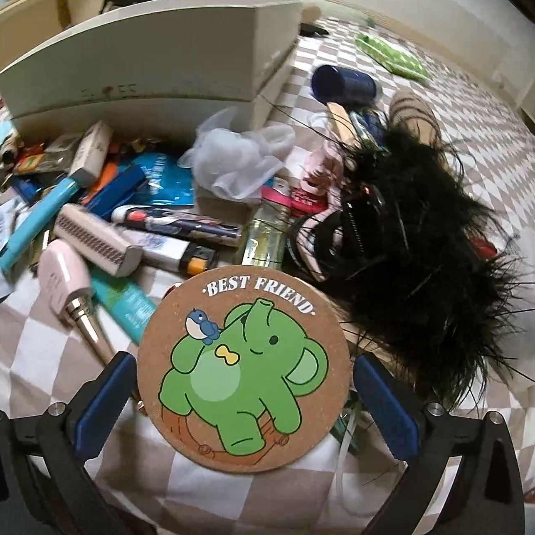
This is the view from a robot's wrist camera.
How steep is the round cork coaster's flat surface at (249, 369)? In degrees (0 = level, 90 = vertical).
6°.
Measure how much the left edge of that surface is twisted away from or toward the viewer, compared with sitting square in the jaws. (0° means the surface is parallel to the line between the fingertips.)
Away from the viewer by 1°.
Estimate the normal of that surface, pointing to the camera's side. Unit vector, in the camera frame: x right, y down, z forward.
x=0.05, y=-0.32, z=-0.94
